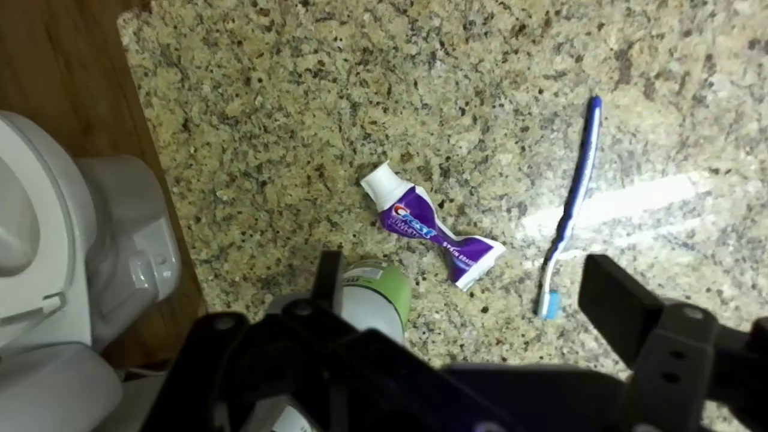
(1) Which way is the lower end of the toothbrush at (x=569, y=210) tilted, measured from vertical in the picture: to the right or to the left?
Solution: left
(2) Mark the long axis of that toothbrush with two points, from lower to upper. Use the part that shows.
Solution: (x=535, y=316) and (x=605, y=96)
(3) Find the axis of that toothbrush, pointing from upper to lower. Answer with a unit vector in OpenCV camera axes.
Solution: x=-0.26, y=0.96, z=0.11
